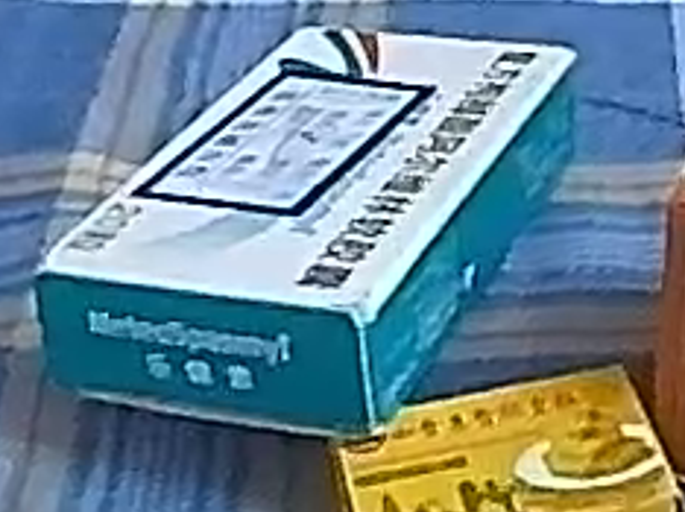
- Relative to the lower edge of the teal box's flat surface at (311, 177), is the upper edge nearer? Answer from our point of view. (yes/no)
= No.
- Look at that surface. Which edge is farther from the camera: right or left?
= Left.
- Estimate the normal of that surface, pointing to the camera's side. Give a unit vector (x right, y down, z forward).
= (-0.08, -0.88, -0.47)
